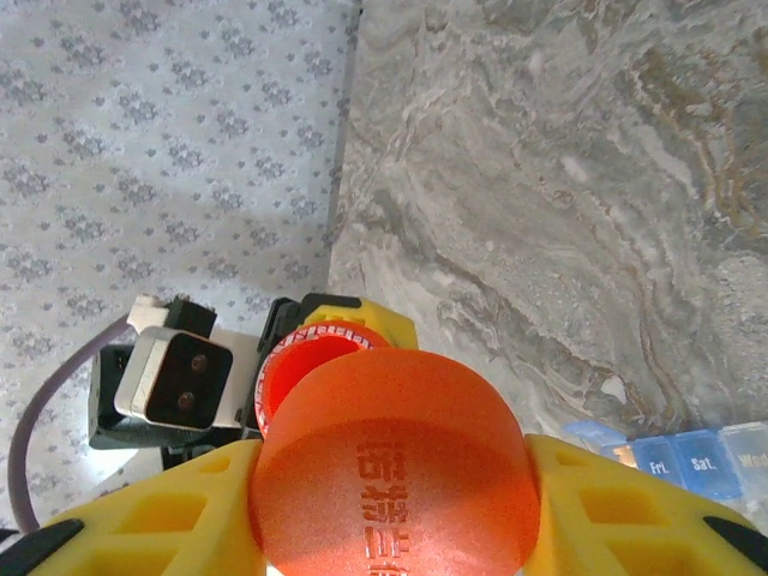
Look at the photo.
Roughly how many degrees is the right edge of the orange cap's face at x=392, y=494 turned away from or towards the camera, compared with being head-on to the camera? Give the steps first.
Normal (right, down, forward): [-0.04, 0.27, -0.96]
Result: towards the camera by 2°
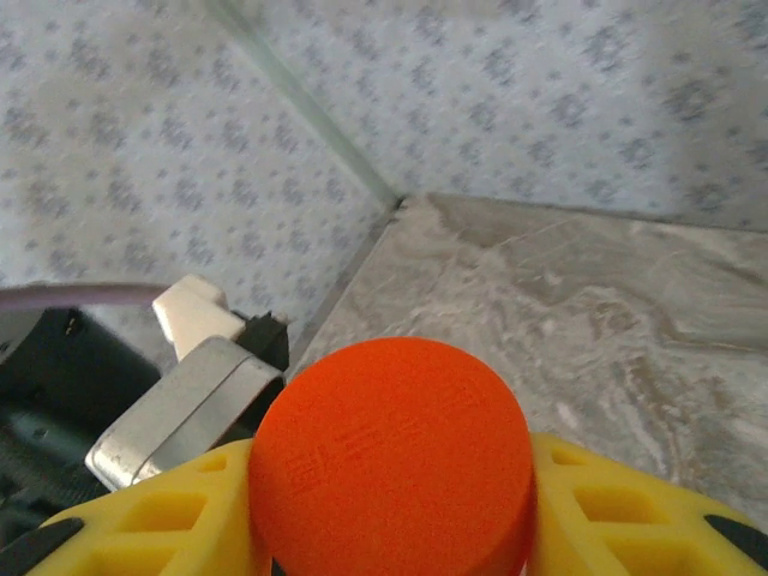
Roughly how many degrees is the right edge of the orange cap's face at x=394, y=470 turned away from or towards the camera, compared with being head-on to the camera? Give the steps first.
Normal (right, down, forward): [-0.10, -0.62, -0.77]
Result: towards the camera by 5°
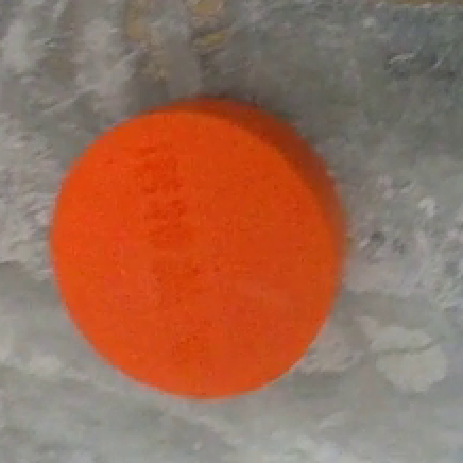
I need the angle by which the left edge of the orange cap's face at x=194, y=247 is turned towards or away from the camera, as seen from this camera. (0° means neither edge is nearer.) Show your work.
Normal (right, down, forward): [-0.24, 0.26, -0.94]
Result: away from the camera by 17°
